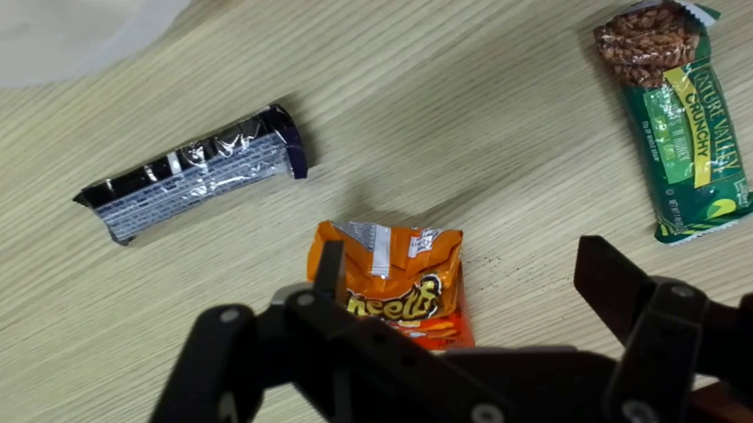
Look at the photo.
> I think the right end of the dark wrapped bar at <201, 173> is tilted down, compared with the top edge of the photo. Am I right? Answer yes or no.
No.
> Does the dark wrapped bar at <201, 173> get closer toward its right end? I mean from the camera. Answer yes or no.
Yes.
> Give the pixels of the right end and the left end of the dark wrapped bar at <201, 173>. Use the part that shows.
<297, 129> and <88, 224>
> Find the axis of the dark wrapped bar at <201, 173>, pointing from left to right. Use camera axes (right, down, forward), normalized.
(0.91, -0.36, -0.21)
